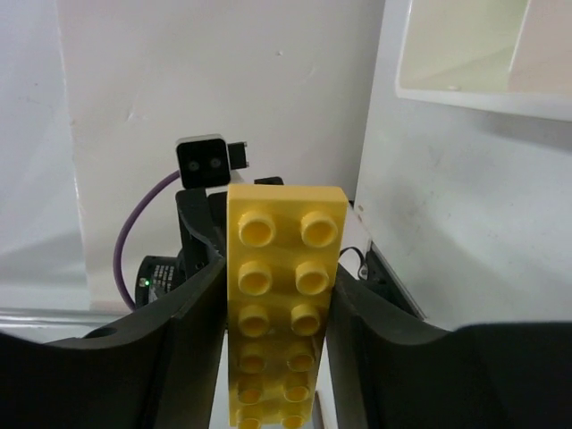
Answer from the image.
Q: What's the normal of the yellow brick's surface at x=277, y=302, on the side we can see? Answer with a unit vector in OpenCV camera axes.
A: (0.03, 0.41, -0.91)
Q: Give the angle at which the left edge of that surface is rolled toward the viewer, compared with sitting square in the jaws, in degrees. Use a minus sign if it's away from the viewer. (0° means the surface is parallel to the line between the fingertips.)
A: 2
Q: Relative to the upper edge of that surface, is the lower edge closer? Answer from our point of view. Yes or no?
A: no
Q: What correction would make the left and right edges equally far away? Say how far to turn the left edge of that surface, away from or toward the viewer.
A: turn it 1 deg away from the viewer
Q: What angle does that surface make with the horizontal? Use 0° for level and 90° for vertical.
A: 89 deg
